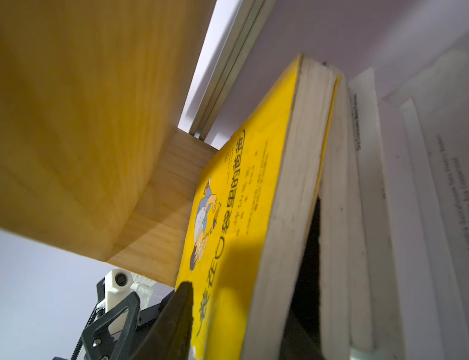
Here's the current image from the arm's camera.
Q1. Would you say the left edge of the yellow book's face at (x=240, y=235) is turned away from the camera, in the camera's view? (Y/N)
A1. Y

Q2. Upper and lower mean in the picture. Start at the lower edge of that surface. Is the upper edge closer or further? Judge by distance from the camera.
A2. Further

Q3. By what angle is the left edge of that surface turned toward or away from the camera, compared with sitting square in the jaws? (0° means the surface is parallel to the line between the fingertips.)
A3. Away by 67°

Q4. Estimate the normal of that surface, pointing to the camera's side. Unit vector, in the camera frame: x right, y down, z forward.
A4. (-0.91, -0.34, -0.24)

